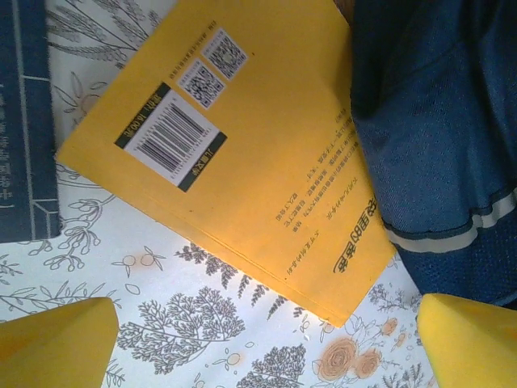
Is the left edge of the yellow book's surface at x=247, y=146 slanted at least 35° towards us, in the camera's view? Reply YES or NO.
NO
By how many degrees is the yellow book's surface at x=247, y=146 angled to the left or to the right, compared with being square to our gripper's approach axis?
right by 26°
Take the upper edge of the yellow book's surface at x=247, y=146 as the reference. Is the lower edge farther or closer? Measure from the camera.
farther
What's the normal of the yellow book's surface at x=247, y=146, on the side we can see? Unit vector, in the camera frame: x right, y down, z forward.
[0.42, 0.26, -0.87]
